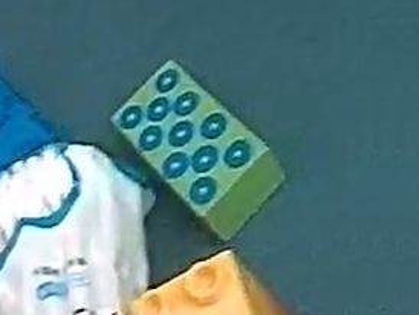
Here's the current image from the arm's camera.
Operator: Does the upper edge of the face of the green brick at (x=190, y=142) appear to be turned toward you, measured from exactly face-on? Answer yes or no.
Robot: no
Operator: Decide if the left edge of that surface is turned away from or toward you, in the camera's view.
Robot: away
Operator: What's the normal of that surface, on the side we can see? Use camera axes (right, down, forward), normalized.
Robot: (-0.44, -0.57, -0.70)
